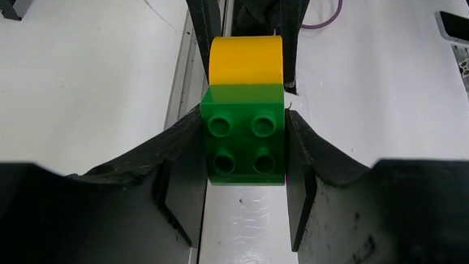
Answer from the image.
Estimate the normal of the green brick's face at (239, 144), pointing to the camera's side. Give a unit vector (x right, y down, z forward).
(-0.12, 0.42, -0.90)
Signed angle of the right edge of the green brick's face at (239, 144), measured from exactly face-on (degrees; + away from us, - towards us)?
-7
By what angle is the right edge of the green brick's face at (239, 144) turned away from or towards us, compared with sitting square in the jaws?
towards by 3 degrees
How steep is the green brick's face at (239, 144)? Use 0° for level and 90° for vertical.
48 degrees
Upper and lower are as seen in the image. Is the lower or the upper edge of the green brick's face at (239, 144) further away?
lower
